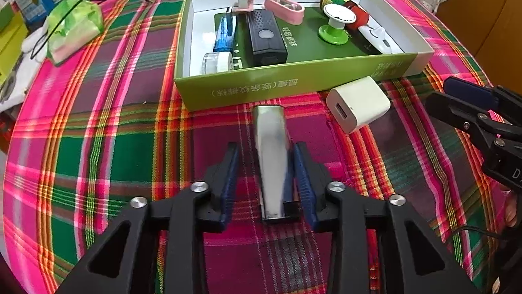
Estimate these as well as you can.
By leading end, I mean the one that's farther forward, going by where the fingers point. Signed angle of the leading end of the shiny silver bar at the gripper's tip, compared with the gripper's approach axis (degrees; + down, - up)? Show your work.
Ends: upper (270, 105); lower (279, 221)
Axis, lower to upper (right, down, forward): (-0.05, -0.96, 0.27)
Fingers: (0.01, -0.50, 0.87)
Result: -45

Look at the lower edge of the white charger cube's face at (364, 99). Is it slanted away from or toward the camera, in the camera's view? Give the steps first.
Normal (right, down, forward): (0.08, -0.34, -0.94)
Result: Toward

